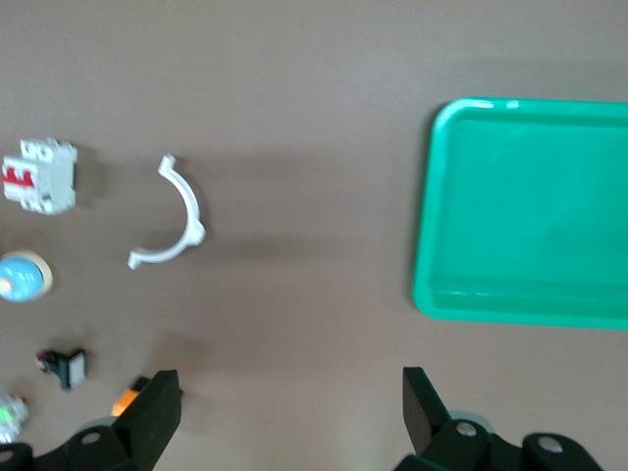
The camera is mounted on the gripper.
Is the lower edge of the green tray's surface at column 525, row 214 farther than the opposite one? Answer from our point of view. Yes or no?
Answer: yes
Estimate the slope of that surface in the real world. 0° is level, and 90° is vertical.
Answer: 1 deg
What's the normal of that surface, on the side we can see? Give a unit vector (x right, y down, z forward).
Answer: (-0.06, 0.28, -0.96)
